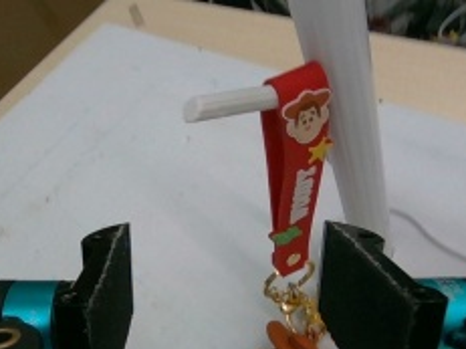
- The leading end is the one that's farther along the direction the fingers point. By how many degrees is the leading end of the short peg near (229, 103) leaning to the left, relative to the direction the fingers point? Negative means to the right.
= -56
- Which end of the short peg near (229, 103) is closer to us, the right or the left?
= left
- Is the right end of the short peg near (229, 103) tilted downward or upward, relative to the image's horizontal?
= up
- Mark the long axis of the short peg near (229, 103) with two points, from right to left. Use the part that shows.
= (276, 95) and (183, 112)
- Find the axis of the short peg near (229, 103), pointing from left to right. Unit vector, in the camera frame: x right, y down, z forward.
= [0.76, -0.21, 0.62]
